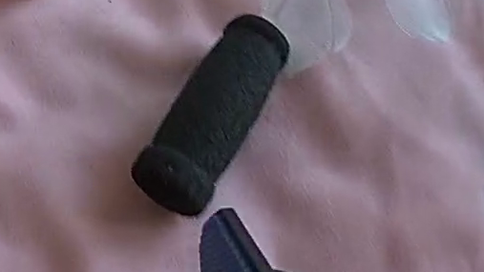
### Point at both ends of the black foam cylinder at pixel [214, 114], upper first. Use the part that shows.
[264, 18] and [161, 207]

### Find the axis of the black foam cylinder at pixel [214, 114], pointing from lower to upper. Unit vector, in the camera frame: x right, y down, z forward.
(0.42, -0.80, 0.44)

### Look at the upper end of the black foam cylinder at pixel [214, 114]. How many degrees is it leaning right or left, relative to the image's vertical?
29 degrees right

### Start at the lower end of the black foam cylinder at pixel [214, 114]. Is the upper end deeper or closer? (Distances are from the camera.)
deeper

